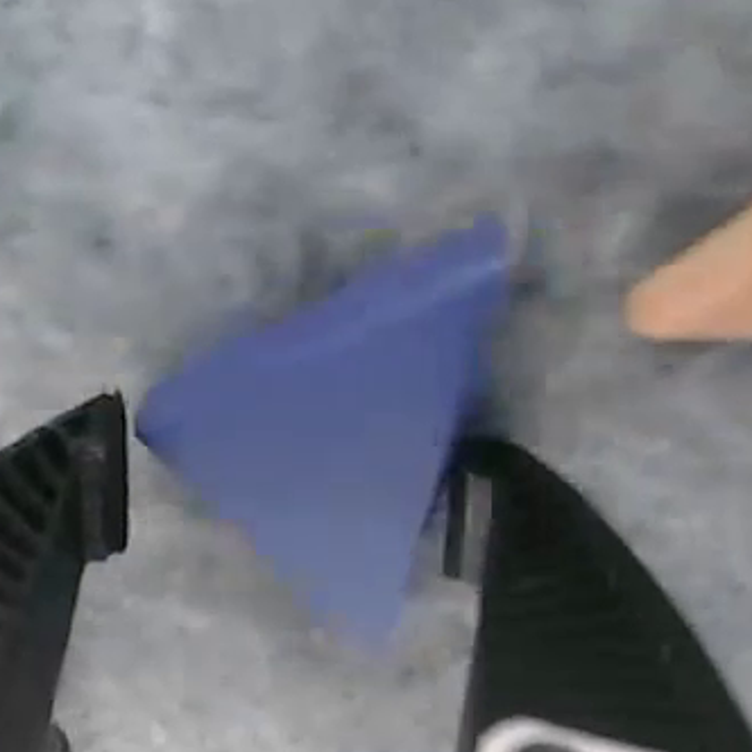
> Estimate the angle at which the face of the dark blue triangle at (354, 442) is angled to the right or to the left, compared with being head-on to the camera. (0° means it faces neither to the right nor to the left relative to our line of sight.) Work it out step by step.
Normal (right, down, forward): [-0.04, 0.69, -0.73]
Result: 5 deg left.
